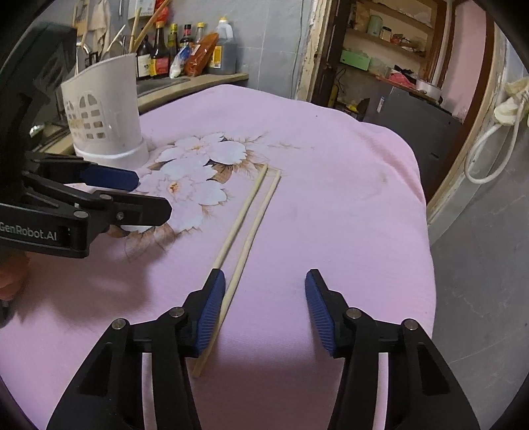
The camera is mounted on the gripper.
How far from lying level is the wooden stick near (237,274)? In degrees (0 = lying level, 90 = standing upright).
1 deg

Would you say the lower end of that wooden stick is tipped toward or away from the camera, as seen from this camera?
Toward

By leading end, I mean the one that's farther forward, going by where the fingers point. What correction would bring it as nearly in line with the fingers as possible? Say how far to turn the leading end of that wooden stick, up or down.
Turn it down by 32 deg

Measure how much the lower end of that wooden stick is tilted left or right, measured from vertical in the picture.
Left by 21 deg

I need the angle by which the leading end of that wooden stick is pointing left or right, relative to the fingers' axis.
Right by 18 deg

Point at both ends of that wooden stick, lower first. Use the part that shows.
(197,377) and (278,170)

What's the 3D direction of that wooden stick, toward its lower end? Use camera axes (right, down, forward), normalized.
x=-0.26, y=0.68, z=-0.68

